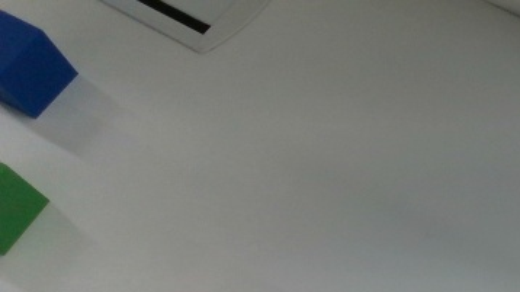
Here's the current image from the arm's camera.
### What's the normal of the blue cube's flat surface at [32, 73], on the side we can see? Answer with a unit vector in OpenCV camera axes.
[0.79, 0.40, -0.47]

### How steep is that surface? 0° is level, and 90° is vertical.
89°

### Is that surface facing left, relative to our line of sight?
no

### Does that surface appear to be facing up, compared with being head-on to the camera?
no

